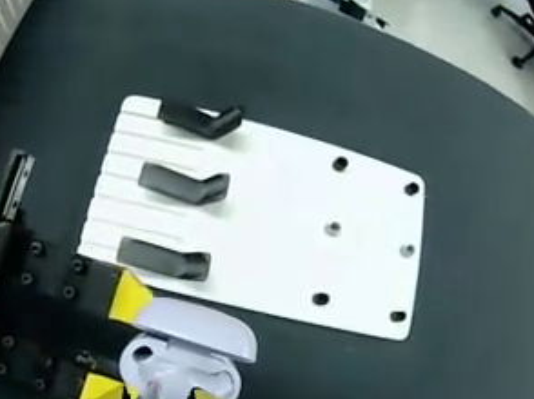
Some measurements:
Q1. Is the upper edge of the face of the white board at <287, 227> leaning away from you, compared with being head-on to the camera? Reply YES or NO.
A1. YES

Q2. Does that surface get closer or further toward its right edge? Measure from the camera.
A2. Further.

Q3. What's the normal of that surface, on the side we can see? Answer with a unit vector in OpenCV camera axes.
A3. [0.24, -0.26, -0.93]

